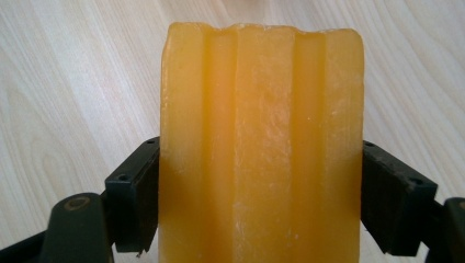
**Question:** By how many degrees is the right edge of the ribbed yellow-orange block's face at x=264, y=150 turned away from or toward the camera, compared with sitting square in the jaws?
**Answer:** 1° toward

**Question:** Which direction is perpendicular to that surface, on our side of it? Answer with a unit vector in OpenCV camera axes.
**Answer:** x=-0.01, y=0.00, z=-1.00

